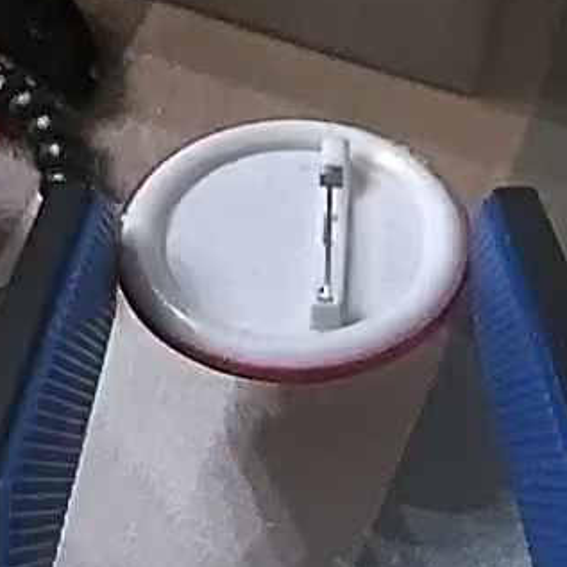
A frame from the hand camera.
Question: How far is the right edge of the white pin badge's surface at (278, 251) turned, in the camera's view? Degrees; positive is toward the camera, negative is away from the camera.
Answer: 0

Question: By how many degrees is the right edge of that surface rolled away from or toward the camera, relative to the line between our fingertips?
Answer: away from the camera by 1 degree

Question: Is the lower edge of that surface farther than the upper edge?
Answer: no

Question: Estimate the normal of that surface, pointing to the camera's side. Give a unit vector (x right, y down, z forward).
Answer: (0.00, -0.44, -0.90)

